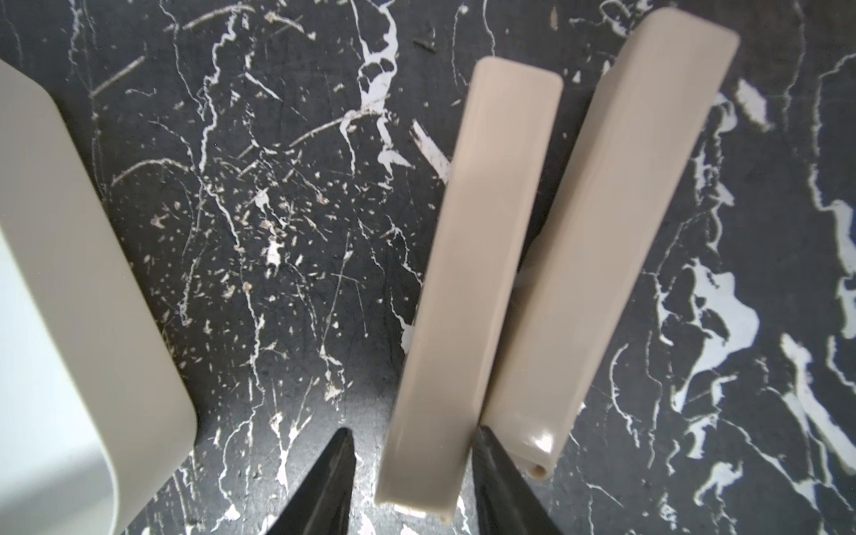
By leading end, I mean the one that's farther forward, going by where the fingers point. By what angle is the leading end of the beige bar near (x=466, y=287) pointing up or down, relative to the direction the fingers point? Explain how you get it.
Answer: Ends: upper (x=519, y=61); lower (x=412, y=517)
Axis, lower to upper (right, down, forward): x=0.24, y=-0.97, z=-0.03
Fingers: x=-0.02, y=-0.44, z=0.90
Result: 66° up
